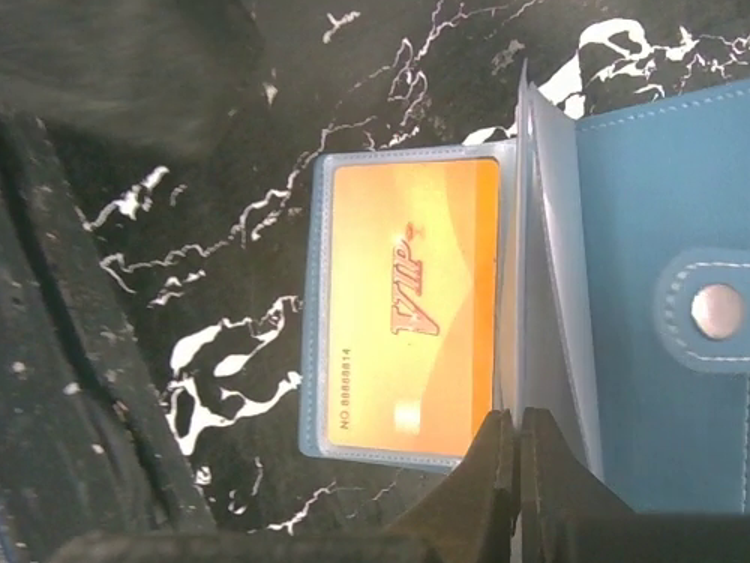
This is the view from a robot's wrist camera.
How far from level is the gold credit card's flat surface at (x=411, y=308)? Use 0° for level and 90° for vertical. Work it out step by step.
Normal (right, down, forward): [-0.50, -0.08, -0.86]
Up: [-0.49, -0.10, -0.87]
Result: 1°
